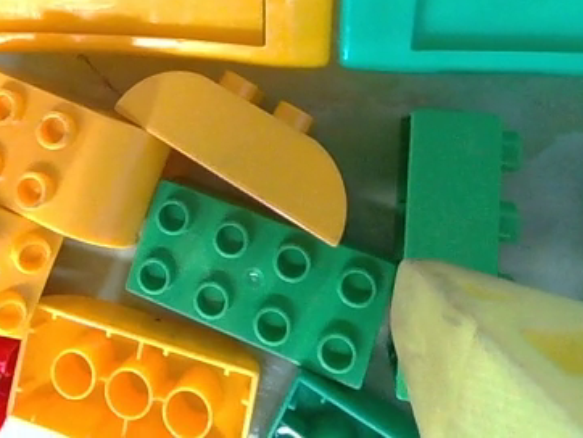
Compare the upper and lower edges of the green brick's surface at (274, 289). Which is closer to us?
The upper edge
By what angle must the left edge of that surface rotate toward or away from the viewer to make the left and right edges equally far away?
Turn it toward the viewer by 8°
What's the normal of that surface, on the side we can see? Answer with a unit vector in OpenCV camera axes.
[-0.10, 0.07, -0.99]
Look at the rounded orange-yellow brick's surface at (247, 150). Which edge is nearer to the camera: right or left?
The right edge
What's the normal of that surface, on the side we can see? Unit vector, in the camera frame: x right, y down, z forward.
[-0.08, 0.06, -1.00]
